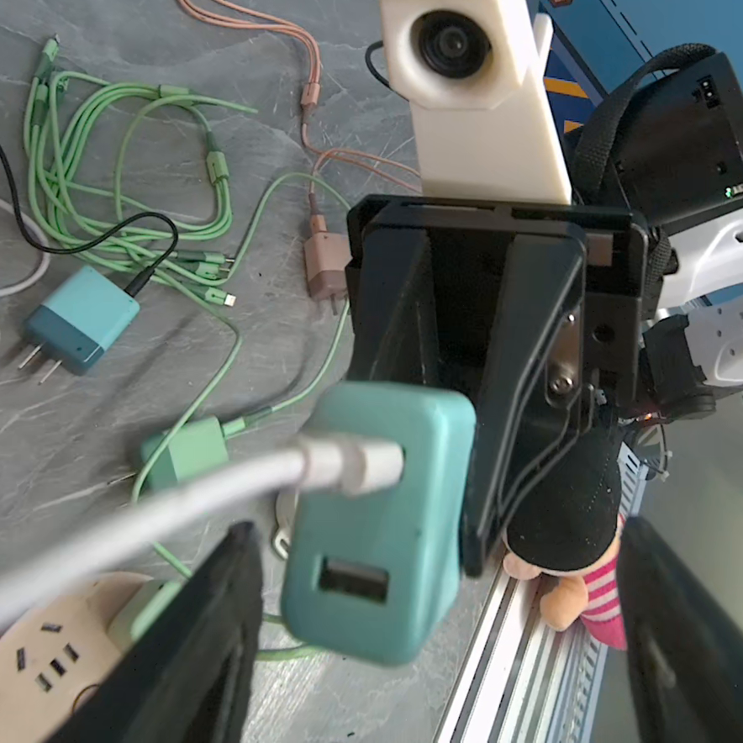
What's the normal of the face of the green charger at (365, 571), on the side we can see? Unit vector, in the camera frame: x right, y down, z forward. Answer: (-0.21, 0.03, -0.98)
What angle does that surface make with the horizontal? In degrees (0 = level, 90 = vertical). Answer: 48°
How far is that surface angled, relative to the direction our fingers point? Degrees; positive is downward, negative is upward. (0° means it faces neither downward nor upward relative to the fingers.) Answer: -38
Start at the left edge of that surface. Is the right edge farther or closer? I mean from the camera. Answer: closer
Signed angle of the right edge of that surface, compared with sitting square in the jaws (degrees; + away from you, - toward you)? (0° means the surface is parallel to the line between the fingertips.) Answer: -6
